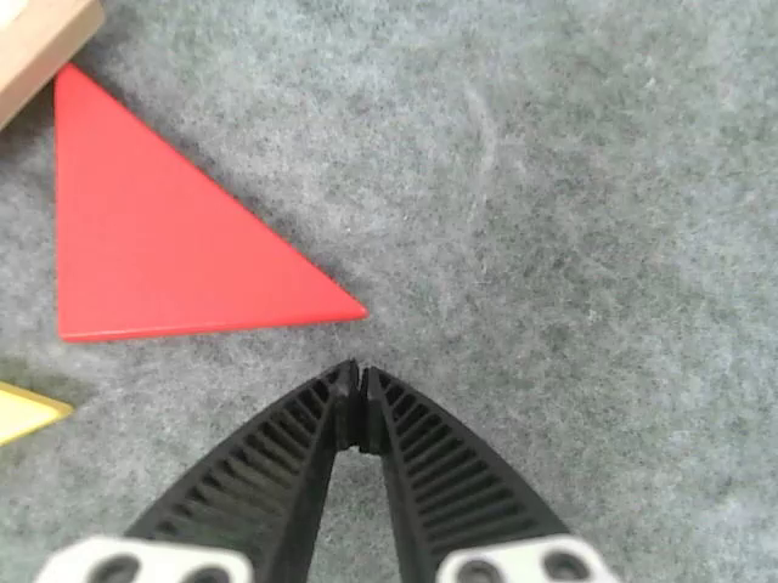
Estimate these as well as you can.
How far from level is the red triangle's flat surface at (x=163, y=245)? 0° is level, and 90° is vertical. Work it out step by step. Normal (right, down, forward): [0.10, -0.11, -0.99]
Up: [0.11, -0.10, -0.99]
Result: 0°
